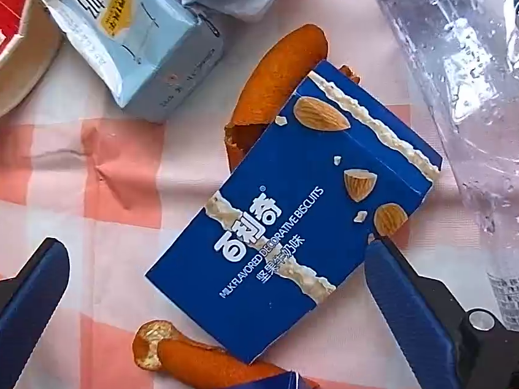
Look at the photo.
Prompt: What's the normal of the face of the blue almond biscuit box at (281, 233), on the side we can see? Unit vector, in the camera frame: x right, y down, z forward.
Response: (-0.22, 0.19, -0.96)

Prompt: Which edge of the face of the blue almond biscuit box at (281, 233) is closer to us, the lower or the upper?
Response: The upper edge.

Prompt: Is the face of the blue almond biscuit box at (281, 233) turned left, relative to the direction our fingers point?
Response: Yes.

